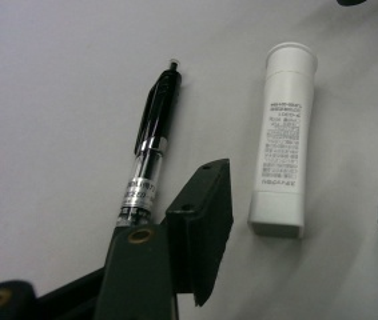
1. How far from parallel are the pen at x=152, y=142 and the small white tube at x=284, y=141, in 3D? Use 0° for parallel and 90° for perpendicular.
8 degrees.
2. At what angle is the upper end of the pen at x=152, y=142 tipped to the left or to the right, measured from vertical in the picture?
To the right by 13 degrees.
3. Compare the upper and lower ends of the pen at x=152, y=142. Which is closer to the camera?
The lower end.
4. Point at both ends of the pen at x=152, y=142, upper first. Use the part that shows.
x=172, y=59 and x=132, y=227
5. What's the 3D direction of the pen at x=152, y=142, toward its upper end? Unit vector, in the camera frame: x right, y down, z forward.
(0.12, -0.85, 0.51)
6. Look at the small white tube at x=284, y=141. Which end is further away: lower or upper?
The upper end.
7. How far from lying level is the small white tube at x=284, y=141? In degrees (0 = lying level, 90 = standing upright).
3 degrees.
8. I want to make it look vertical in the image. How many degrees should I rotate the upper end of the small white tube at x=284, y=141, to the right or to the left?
Turn it to the left by 6 degrees.
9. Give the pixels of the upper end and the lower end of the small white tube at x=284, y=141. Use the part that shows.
x=295, y=43 and x=273, y=236
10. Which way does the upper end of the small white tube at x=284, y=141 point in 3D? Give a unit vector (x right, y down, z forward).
(0.24, -0.88, 0.42)
